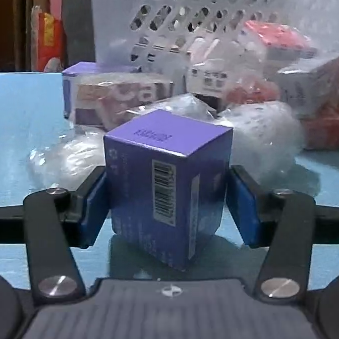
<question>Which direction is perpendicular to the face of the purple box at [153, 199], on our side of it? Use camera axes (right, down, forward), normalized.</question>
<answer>x=-0.50, y=0.39, z=-0.77</answer>
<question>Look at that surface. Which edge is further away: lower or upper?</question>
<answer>The lower edge.</answer>
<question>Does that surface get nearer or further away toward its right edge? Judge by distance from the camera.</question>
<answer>Nearer.</answer>
